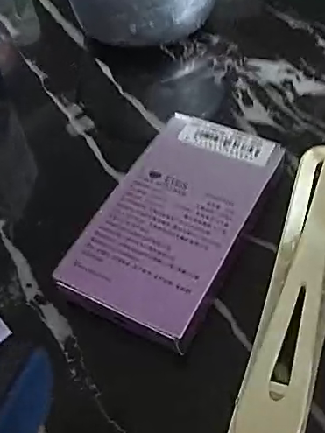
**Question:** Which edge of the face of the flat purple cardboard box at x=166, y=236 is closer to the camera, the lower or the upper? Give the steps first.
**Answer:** Normal (right, down, forward): [-0.08, -0.58, -0.81]
Result: Lower

